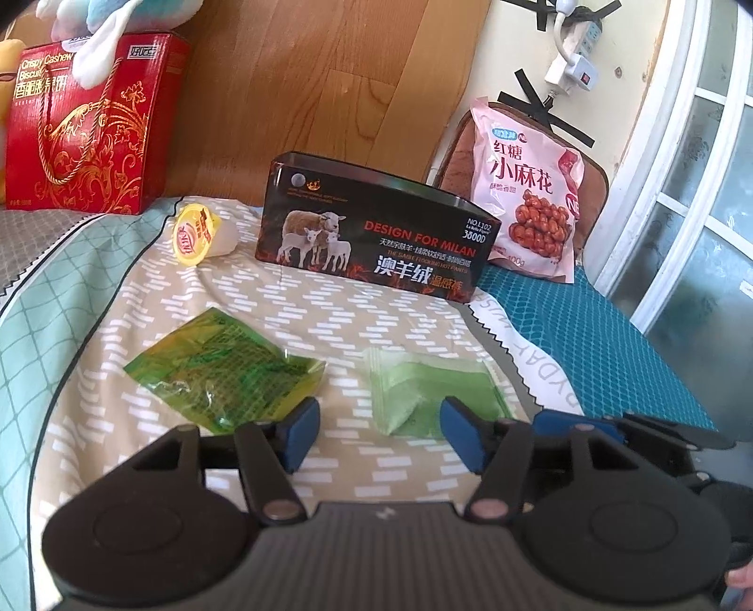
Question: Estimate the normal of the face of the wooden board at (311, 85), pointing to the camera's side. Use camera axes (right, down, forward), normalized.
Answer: [0.21, 0.59, -0.78]

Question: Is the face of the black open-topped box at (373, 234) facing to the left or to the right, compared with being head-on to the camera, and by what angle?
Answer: Right by 6°

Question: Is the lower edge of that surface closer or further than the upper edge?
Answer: Further

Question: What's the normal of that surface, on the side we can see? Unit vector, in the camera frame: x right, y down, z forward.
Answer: [0.11, 0.48, -0.87]

